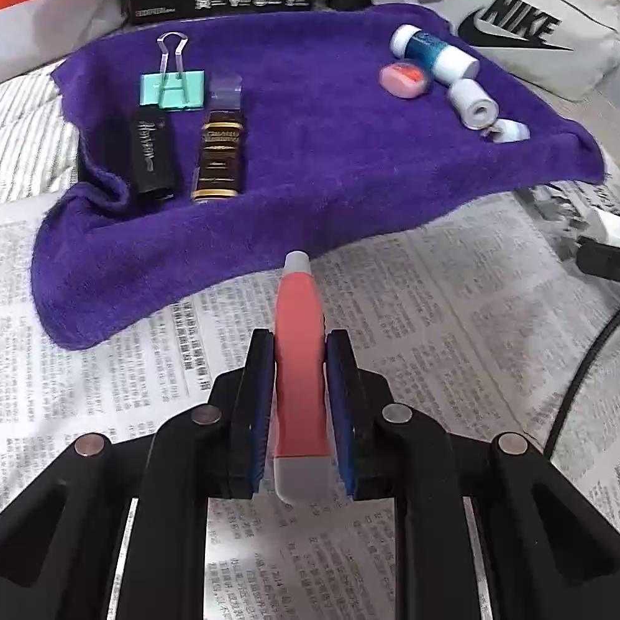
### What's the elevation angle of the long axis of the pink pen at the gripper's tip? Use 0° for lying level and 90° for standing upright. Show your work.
Ends: lower (301, 504); upper (297, 251)
Axis, upper to lower (right, down, forward): (0.03, 0.93, -0.36)
Up: (0.13, -0.47, -0.88)
Result: 7°.

